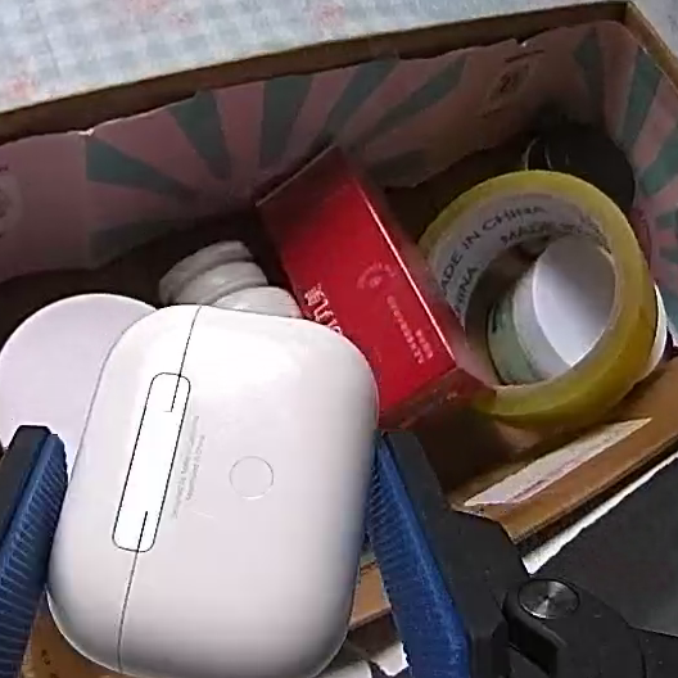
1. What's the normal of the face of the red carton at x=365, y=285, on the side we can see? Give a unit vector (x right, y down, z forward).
(-0.41, -0.25, -0.88)
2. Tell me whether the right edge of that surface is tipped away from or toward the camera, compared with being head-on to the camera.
toward
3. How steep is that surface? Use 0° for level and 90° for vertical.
37 degrees
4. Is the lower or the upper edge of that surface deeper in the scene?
upper
